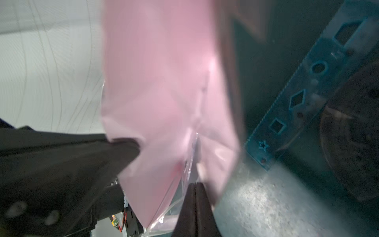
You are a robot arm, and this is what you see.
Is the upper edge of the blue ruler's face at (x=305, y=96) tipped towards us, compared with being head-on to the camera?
No.
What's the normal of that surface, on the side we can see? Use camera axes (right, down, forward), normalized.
[-0.72, -0.08, -0.69]
